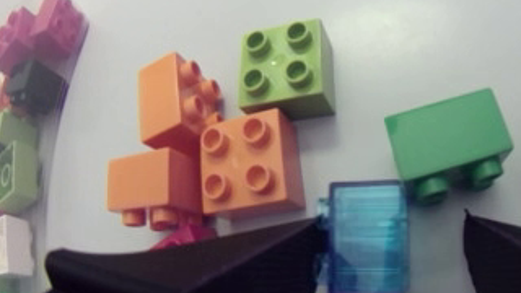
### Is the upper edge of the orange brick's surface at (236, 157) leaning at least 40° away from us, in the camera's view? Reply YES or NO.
NO

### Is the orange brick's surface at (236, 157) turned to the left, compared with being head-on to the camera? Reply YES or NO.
YES

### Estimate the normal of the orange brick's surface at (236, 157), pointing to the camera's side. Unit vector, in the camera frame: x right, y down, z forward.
[-0.40, -0.31, -0.86]

